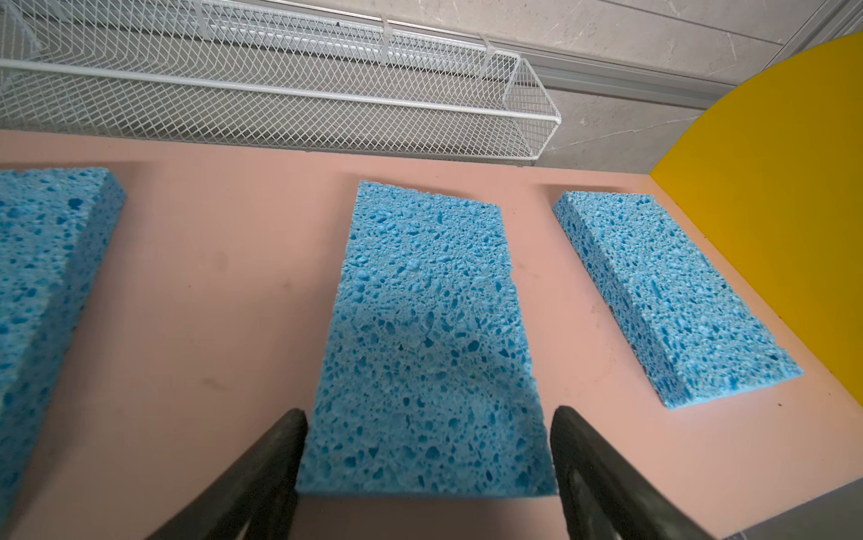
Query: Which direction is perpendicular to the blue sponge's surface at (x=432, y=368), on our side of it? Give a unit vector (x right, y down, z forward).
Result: (0.18, -0.63, -0.75)
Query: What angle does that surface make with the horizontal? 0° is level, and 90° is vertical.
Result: 4°.
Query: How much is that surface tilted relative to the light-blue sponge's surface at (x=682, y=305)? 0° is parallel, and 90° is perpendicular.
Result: 3°.
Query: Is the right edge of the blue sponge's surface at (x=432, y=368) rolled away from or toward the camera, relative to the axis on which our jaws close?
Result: Away from the camera.
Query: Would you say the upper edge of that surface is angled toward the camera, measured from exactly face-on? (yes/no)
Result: No.
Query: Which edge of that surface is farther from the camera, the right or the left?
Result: The right edge.
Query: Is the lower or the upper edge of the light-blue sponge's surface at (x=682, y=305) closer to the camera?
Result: The lower edge.
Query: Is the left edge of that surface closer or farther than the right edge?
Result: Closer.
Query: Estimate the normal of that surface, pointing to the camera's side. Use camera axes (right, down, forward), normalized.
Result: (0.20, -0.59, -0.78)
